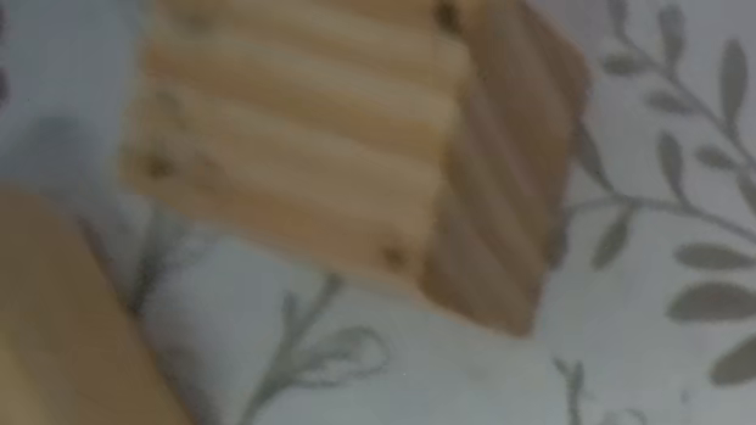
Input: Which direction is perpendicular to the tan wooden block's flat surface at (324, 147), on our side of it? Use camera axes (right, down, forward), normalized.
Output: (-0.66, -0.29, -0.69)
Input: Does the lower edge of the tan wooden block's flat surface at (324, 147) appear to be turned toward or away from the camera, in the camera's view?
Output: Toward.
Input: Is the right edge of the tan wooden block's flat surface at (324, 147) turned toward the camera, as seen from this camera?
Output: Yes.
